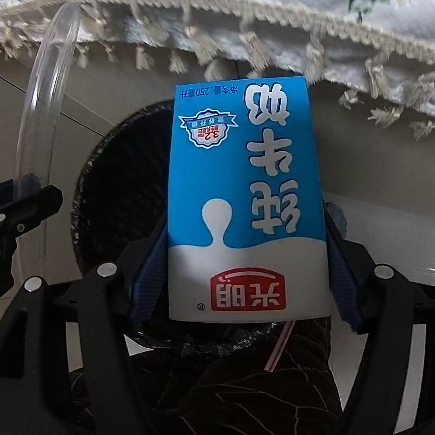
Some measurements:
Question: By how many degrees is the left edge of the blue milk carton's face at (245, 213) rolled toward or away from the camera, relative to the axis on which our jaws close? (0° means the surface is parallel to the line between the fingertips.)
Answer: Away from the camera by 4°

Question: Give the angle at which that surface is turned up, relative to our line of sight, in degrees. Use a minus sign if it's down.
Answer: 8

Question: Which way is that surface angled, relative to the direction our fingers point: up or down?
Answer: Up

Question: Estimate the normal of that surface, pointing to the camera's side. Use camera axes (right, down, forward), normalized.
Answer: x=-0.18, y=-0.13, z=-0.98

